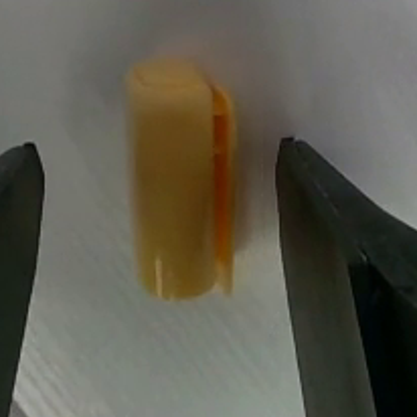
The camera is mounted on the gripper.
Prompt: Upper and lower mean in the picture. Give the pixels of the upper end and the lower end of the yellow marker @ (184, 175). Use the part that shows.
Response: (182, 58) and (187, 297)

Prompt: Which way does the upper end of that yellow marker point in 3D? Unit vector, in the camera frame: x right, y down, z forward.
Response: x=-0.01, y=-0.92, z=-0.38

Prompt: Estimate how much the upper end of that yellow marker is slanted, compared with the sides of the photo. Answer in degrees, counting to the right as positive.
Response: -1

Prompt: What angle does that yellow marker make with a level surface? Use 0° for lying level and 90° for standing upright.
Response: 4 degrees

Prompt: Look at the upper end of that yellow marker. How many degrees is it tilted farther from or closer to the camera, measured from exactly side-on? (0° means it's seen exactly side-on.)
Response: 21 degrees closer to the camera

